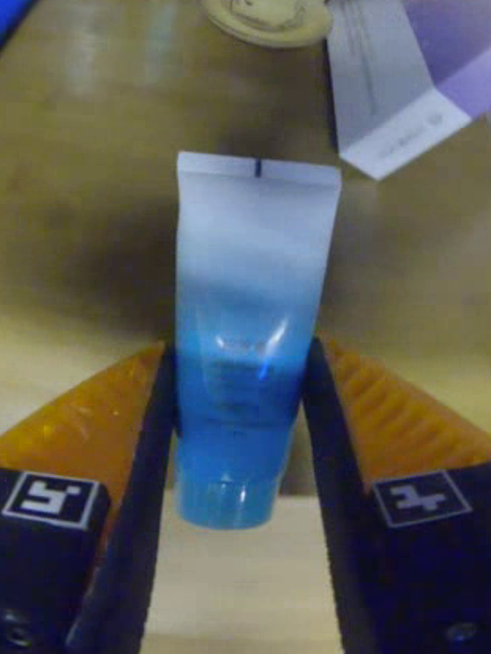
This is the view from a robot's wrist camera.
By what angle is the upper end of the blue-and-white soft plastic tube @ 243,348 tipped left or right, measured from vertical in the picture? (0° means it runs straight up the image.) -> Right by 5 degrees
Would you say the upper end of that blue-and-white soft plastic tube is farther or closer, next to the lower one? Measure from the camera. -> Closer
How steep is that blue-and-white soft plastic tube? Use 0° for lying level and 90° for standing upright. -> 37 degrees
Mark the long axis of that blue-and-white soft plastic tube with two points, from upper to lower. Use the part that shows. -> 259,158 and 226,530
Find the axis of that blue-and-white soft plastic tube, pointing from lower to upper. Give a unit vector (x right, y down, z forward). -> [0.07, -0.94, -0.33]
